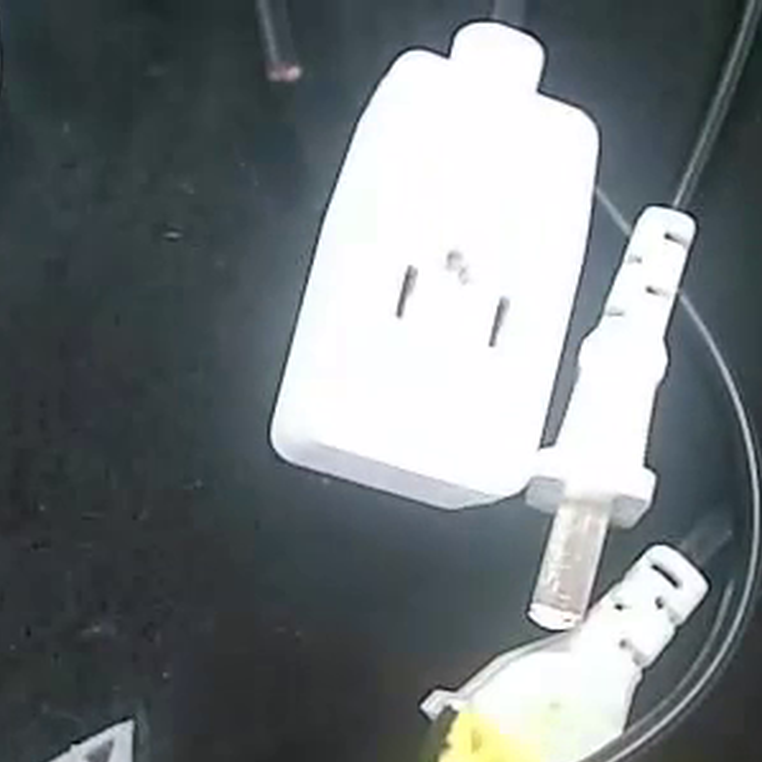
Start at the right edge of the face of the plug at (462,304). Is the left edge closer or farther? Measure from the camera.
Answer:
closer
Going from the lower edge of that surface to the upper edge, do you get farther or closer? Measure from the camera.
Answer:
farther
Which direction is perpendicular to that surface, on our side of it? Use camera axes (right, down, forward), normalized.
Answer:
(0.19, -0.23, -0.95)
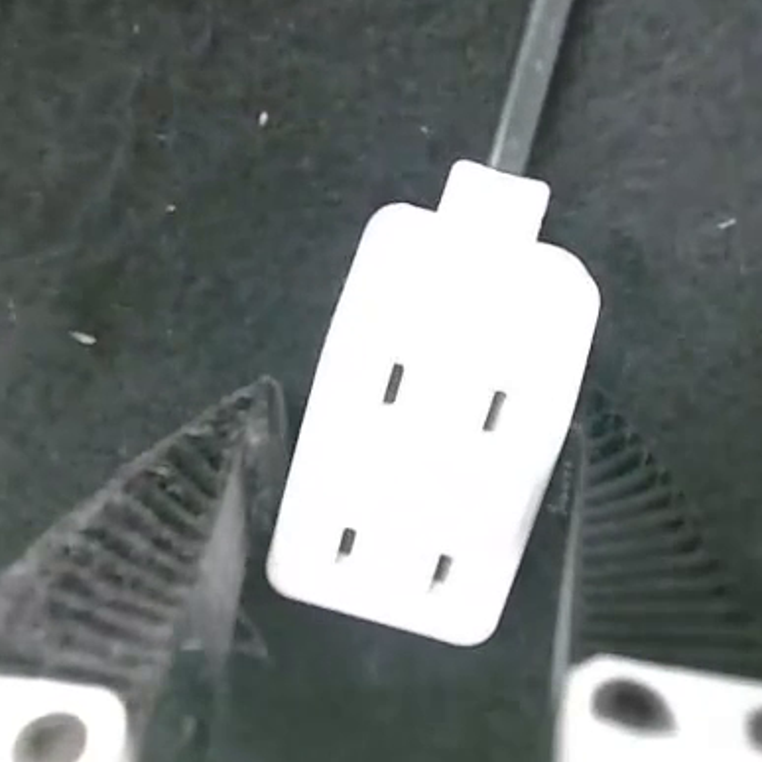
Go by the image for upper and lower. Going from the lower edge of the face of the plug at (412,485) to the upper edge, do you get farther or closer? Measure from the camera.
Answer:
closer
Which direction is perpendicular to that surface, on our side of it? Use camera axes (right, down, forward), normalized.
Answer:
(-0.12, 0.22, -0.97)
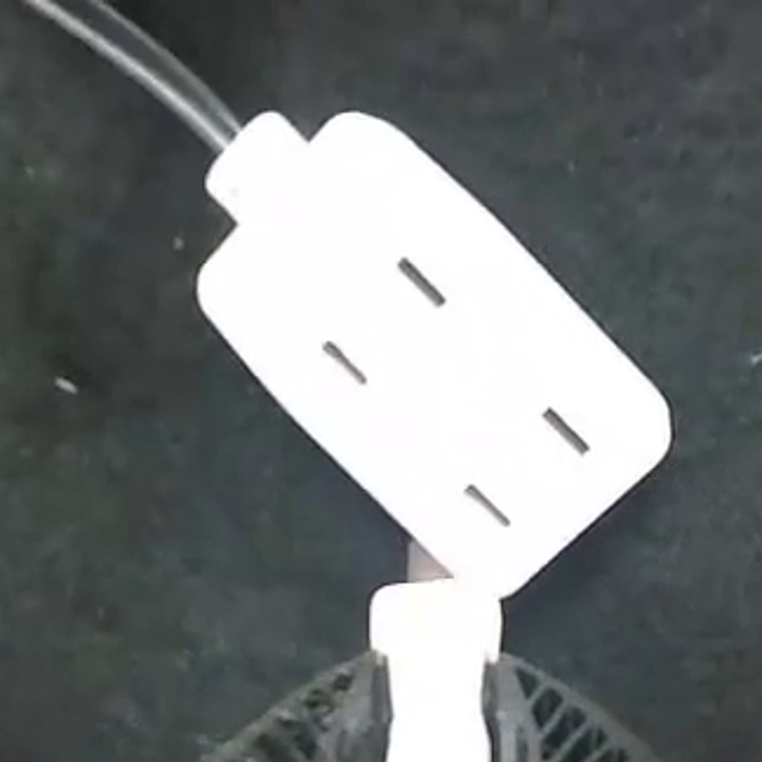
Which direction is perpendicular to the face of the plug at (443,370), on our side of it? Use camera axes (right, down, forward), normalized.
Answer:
(-0.15, 0.20, -0.97)
